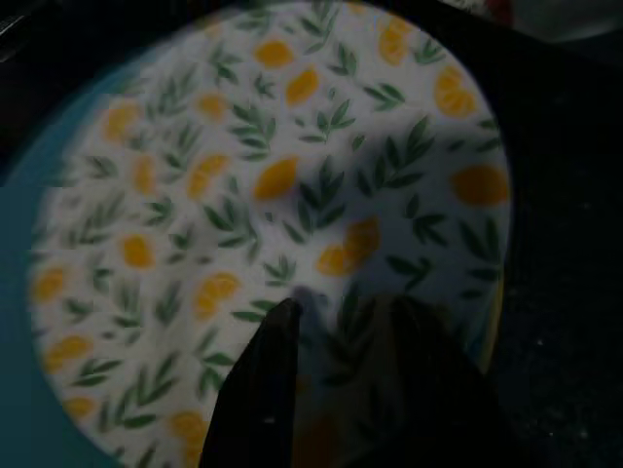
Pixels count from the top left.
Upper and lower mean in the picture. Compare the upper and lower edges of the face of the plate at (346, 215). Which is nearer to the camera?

The lower edge

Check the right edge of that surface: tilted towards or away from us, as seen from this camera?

Towards us

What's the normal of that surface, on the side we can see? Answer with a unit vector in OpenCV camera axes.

[-0.38, -0.33, -0.87]

